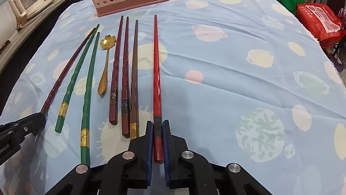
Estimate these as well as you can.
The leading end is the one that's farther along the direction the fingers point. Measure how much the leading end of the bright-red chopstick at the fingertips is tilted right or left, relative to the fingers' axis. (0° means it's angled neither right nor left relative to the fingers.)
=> Left by 2°.
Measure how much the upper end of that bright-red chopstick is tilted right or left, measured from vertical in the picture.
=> Left by 1°.
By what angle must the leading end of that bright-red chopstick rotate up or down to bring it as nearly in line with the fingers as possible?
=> Turn it down by 35°.
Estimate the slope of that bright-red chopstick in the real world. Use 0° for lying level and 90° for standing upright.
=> 3°.
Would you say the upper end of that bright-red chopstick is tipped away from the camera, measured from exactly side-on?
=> Yes.
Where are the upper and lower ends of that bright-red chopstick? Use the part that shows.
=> (155, 14) and (158, 163)
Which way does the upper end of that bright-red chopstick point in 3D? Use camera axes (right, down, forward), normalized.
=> x=-0.08, y=-0.80, z=0.59
